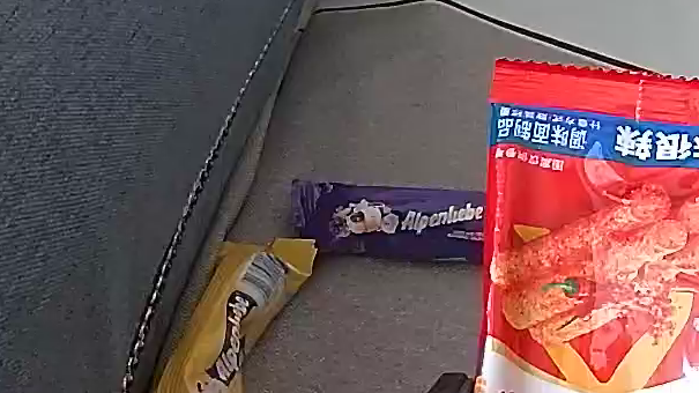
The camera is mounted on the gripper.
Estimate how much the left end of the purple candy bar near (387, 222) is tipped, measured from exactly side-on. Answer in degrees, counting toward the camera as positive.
6

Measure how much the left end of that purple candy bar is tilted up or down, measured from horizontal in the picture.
up by 4 degrees

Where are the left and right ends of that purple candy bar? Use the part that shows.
(289, 214) and (485, 229)

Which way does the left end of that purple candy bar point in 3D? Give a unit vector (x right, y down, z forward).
x=-1.00, y=-0.08, z=-0.05

